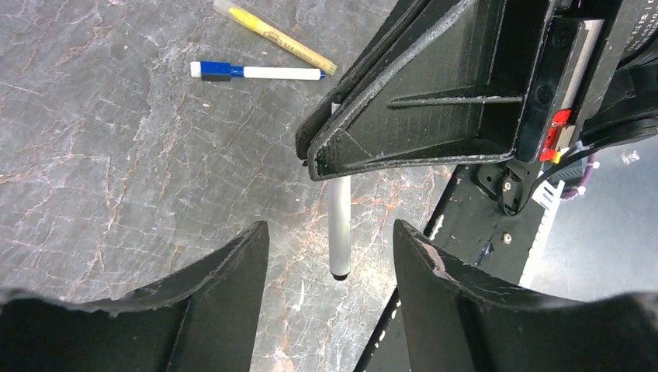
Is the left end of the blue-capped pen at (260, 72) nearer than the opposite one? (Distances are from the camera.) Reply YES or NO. YES
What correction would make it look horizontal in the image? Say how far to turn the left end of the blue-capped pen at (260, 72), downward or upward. turn it 2° downward
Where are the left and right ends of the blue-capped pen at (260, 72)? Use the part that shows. (190, 70) and (324, 75)
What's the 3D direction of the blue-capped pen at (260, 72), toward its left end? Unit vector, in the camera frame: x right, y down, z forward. (-0.90, 0.11, -0.41)
